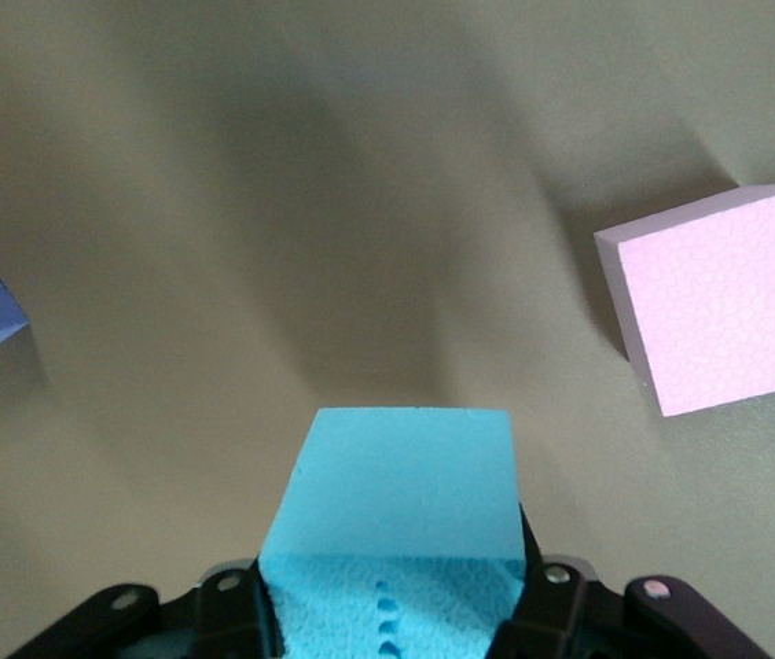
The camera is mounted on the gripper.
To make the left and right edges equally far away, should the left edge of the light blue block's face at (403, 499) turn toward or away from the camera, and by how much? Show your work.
Normal (right, down, forward): x=-0.04, y=-0.92, z=-0.39
Result: turn it toward the camera by 3°
